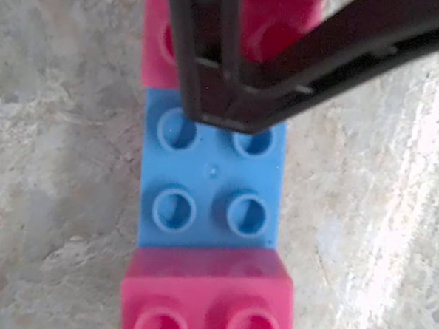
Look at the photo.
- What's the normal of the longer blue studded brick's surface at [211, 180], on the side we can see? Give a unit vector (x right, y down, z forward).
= (-0.01, 0.08, -1.00)
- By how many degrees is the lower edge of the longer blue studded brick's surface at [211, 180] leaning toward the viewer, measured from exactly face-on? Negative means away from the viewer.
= -6
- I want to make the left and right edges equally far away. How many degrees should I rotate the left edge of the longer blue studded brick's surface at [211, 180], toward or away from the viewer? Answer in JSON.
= {"turn": "toward", "degrees": 2}
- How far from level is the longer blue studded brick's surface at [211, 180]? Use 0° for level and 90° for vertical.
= 6°.
